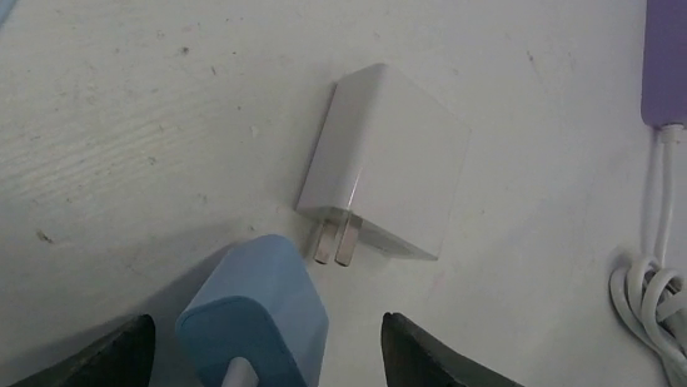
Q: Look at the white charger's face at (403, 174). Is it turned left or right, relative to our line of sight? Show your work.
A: Normal (right, down, forward): (0.61, -0.08, -0.79)
Result: Right.
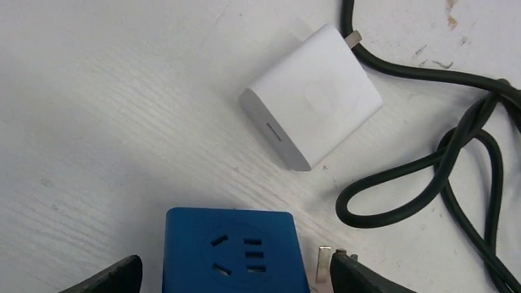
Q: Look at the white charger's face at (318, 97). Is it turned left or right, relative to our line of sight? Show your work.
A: Normal (right, down, forward): (0.26, -0.07, -0.96)
Result: Right.
